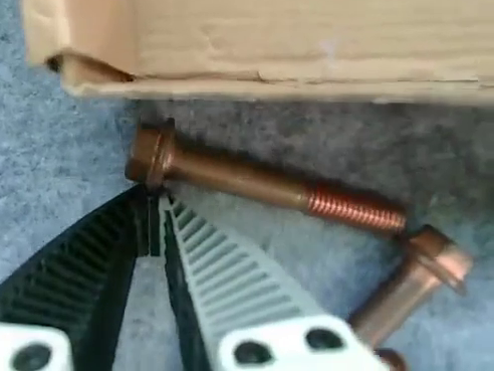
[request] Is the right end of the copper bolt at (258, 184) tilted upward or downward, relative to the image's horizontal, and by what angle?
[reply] down by 15°
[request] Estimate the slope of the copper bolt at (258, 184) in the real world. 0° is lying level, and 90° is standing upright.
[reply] 1°
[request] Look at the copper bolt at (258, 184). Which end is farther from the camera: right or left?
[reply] right
